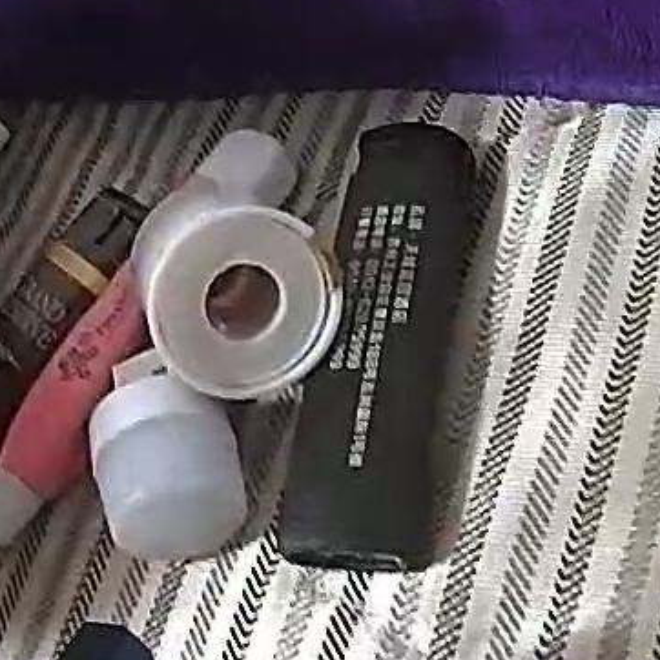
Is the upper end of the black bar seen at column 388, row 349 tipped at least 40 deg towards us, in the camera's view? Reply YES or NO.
NO
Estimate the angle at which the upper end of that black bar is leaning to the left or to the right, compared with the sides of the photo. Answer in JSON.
{"direction": "right", "degrees": 10}
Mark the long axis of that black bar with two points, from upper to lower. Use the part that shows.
column 429, row 123 and column 352, row 575
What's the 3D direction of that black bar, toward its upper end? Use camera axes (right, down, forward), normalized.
[0.17, -0.86, 0.48]
